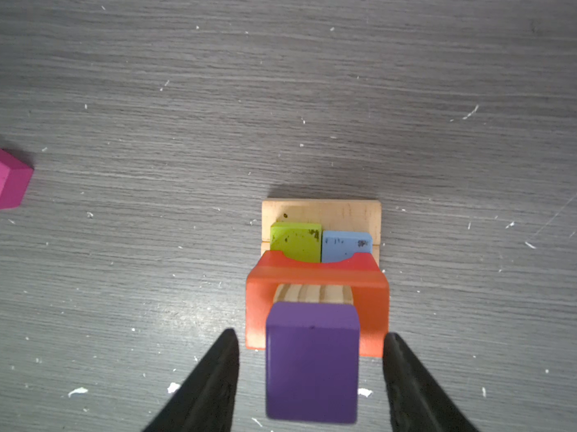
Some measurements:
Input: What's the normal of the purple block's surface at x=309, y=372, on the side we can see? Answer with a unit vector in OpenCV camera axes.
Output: [-0.13, 0.07, -0.99]
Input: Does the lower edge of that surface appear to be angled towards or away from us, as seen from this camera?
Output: away
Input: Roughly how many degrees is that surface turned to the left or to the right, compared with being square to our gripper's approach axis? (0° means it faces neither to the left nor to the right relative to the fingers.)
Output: left by 3°
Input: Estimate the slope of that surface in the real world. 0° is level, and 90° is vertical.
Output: 6°
